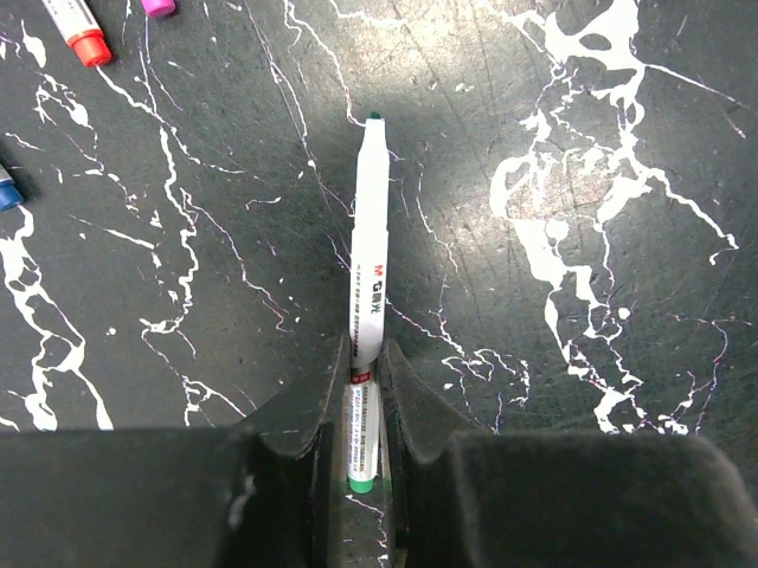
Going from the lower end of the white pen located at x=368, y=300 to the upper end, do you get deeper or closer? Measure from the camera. Closer.
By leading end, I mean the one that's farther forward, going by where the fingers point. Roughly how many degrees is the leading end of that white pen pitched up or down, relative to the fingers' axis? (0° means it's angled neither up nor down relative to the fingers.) Up by 65 deg.
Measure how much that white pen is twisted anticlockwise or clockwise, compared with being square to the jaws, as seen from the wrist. Clockwise by 3 deg.
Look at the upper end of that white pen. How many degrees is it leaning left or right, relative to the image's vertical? Right by 3 deg.
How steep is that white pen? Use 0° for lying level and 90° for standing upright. 4 deg.
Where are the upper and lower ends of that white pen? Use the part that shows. x=376, y=113 and x=359, y=492
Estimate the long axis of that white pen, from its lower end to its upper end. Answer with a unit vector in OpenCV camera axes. (0.05, -0.91, -0.41)
